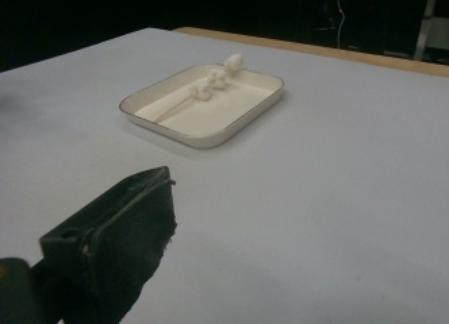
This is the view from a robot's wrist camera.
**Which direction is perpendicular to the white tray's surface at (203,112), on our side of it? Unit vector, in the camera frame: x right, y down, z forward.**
[-0.17, -0.77, -0.62]

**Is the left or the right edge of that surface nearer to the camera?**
the right edge

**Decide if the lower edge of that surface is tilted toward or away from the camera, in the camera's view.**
toward the camera

